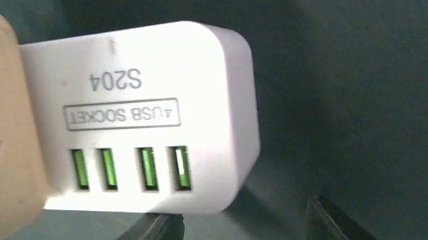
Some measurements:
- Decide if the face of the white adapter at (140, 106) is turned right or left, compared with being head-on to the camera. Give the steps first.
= Normal (right, down, forward): (-0.28, 0.21, -0.94)
Result: left
